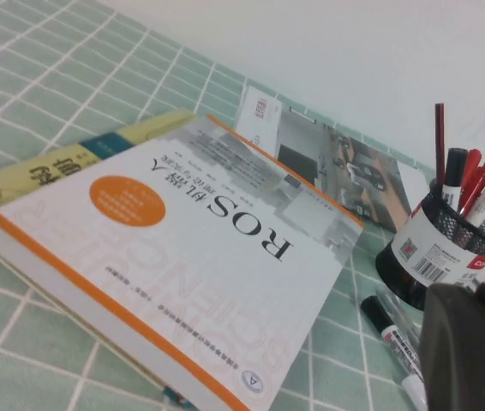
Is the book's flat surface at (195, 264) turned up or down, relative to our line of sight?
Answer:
Up
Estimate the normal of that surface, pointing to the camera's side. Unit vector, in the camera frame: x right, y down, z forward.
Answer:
x=0.43, y=-0.72, z=-0.54
